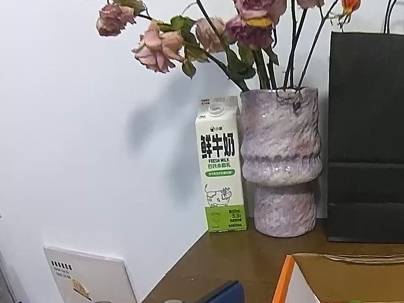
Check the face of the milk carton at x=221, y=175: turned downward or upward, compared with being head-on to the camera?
Downward.
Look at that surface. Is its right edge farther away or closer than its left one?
Closer.
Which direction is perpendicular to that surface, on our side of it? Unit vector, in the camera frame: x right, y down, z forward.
x=-0.24, y=0.16, z=-0.96
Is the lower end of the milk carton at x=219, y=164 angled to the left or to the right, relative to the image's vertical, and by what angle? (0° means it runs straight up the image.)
5 degrees to the right.
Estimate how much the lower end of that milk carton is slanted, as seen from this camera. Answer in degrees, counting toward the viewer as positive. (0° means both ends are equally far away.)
-11
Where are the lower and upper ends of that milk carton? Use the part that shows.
x=227, y=231 and x=215, y=97
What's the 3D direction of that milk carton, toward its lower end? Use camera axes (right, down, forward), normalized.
x=0.10, y=0.99, z=0.14
